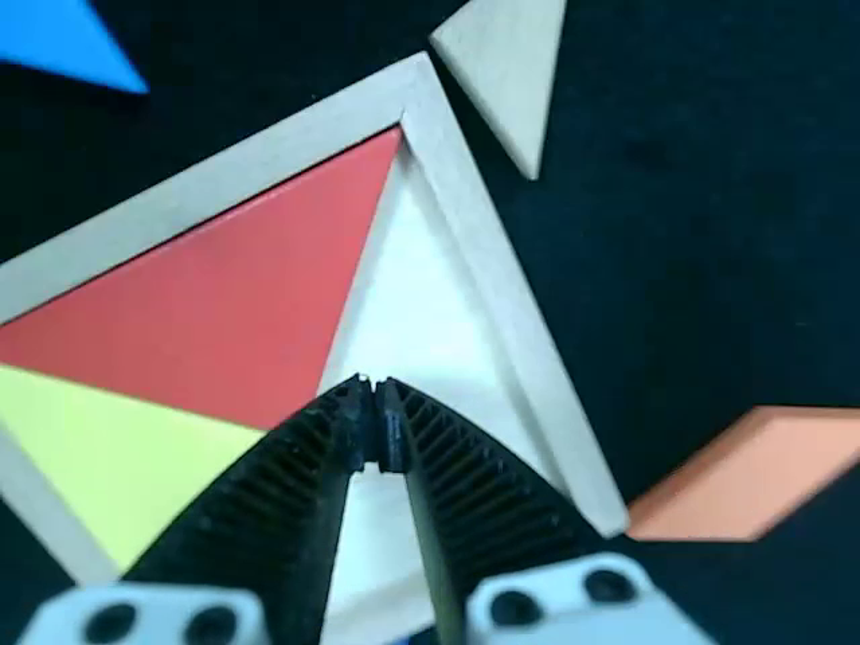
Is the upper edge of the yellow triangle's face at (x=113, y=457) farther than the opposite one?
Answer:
No
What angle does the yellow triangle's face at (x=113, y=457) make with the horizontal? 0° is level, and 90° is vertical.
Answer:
3°
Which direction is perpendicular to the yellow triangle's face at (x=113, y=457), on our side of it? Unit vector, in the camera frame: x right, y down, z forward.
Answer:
(0.15, 0.33, -0.93)
